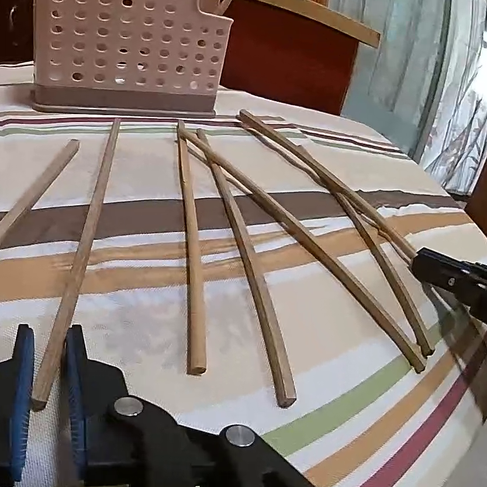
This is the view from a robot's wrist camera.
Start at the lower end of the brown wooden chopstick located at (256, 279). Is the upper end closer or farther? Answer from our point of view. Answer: farther
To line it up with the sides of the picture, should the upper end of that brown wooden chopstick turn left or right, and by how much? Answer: turn it right by 17°
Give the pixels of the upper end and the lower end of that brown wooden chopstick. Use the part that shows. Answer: (209, 155) and (287, 407)
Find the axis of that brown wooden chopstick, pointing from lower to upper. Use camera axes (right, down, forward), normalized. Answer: x=-0.25, y=-0.67, z=0.70
